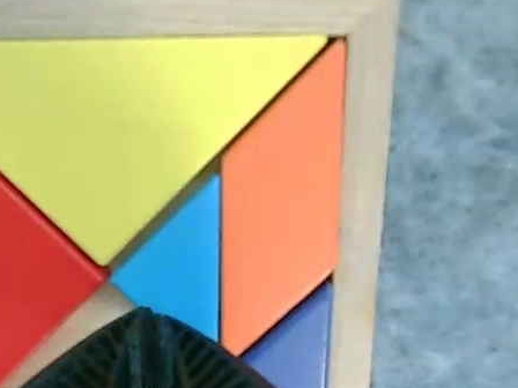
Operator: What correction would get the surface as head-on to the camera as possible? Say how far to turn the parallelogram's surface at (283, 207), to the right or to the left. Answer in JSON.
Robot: {"turn": "left", "degrees": 8}
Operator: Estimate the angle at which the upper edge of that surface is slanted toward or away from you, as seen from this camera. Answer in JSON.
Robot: {"direction": "toward", "degrees": 9}
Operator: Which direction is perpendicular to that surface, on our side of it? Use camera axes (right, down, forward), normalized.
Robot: x=0.09, y=0.12, z=-0.99
